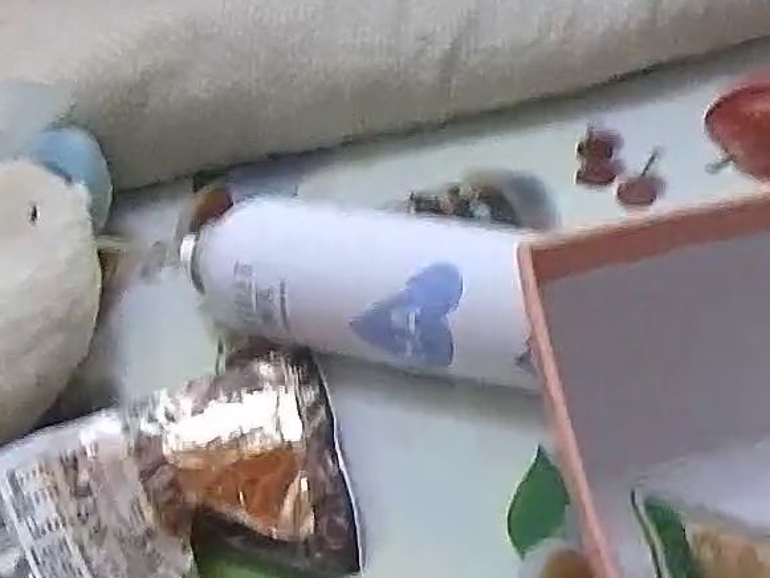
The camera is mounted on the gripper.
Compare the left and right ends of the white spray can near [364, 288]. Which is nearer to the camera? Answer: Right.
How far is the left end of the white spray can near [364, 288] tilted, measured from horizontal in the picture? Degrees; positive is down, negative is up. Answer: -10
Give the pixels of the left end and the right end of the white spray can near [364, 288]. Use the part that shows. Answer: [179, 256] and [553, 321]
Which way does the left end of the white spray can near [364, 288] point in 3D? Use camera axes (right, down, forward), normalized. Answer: x=-0.87, y=-0.15, z=0.47
